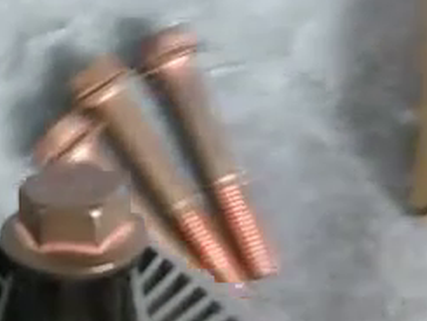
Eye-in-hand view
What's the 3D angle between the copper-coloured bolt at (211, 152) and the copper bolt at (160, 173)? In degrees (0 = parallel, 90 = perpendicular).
14°

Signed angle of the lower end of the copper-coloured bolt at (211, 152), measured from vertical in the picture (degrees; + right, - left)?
23

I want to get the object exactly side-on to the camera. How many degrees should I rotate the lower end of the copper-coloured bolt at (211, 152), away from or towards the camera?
turn it 4° away from the camera

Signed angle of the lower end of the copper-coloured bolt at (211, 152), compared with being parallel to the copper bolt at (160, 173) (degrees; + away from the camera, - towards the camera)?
-9

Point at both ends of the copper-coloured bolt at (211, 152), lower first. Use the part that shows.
(265, 276) and (160, 31)

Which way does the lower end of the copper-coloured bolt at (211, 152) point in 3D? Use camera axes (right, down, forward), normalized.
x=0.39, y=0.92, z=-0.05

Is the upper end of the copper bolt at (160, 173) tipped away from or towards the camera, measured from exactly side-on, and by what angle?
5° towards

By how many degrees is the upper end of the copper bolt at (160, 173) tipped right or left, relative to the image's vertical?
33° left

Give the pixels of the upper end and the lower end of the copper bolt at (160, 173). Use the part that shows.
(88, 64) and (234, 286)

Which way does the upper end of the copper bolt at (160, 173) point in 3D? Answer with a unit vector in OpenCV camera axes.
x=-0.54, y=-0.83, z=-0.11

